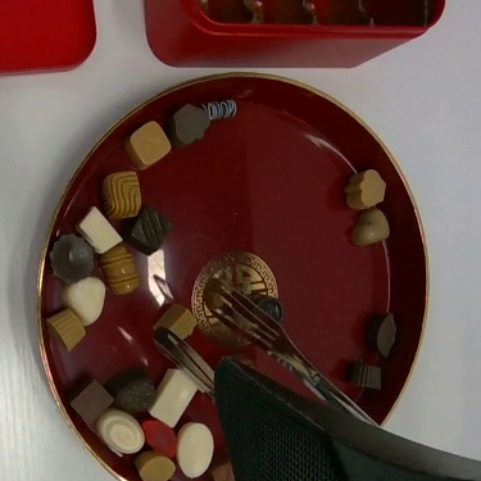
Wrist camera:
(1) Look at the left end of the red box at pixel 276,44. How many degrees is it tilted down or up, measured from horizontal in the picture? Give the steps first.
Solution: Ends: left 143,47; right 434,39
Result: down by 2°
